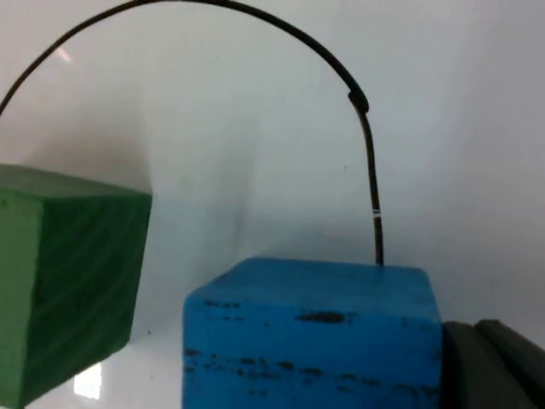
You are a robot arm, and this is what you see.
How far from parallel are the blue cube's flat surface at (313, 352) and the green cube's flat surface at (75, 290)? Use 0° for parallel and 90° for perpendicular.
88 degrees
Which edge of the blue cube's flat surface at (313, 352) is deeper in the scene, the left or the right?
the left edge
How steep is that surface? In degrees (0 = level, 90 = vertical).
2 degrees
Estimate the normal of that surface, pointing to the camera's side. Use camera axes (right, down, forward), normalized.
(-0.22, 0.01, -0.98)
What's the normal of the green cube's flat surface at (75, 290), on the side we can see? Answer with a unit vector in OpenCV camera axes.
(0.95, 0.17, -0.26)
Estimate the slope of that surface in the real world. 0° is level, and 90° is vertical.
89 degrees
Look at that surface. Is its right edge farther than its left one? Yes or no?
yes
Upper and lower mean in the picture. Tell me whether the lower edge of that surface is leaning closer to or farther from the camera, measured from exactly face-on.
farther from the camera
